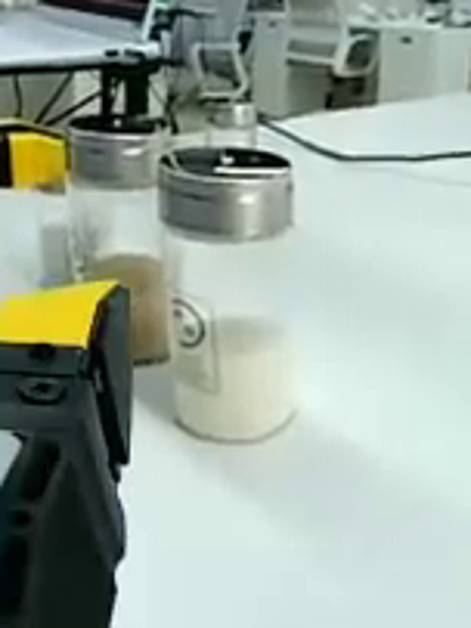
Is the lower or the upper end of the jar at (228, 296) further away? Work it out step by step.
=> Ends: upper (222, 149); lower (240, 441)
Axis, lower to upper (right, down, forward): x=-0.03, y=-0.88, z=-0.48
Result: the lower end
